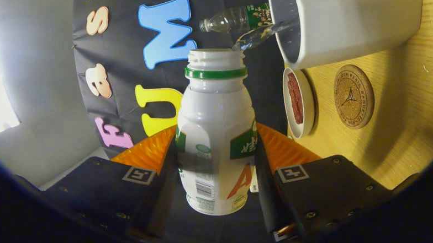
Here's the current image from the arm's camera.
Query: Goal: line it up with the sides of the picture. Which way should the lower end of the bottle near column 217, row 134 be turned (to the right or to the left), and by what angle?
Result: 0°
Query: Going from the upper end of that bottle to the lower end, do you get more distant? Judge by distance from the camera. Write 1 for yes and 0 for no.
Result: 1
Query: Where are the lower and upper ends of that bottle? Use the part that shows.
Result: column 217, row 215 and column 216, row 49
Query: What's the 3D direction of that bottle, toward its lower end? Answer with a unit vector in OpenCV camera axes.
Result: (0.00, 0.95, 0.33)
